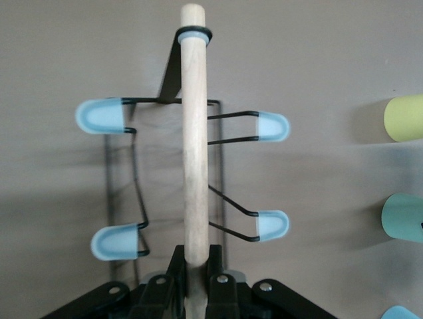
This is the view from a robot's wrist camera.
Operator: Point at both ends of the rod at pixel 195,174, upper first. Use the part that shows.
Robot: 194,36 and 197,318
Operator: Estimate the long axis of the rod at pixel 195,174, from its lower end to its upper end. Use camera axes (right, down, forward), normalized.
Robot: [0.00, -1.00, -0.05]
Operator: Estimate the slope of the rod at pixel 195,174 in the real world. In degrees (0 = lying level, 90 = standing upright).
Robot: 2 degrees
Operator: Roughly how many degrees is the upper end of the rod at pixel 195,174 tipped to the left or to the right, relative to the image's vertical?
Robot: left by 1 degree
